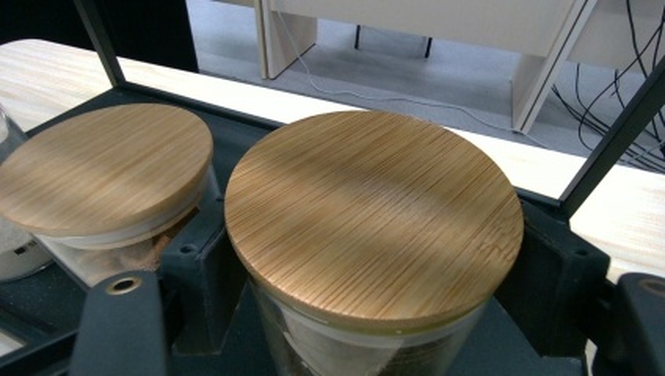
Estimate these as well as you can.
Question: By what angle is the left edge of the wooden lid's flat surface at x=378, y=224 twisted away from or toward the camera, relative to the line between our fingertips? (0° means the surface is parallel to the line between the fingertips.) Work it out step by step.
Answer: Normal (right, down, forward): [0.03, -0.71, -0.70]
Line between the fingertips: [1.00, 0.01, 0.01]
Result: Toward by 1°

